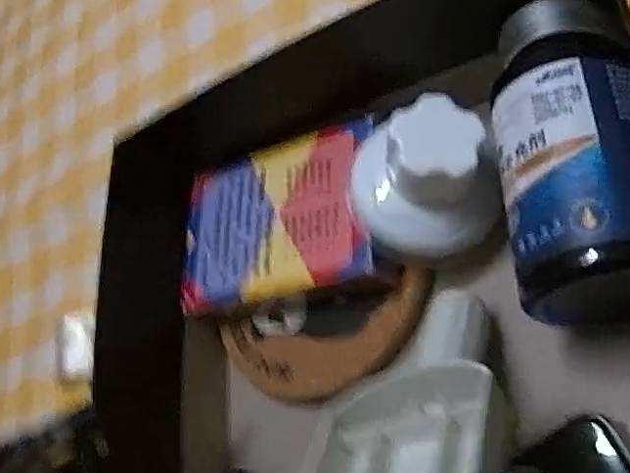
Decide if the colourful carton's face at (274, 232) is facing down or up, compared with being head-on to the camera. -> up
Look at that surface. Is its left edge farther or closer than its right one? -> farther
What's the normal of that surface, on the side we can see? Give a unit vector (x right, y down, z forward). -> [-0.59, -0.31, -0.74]
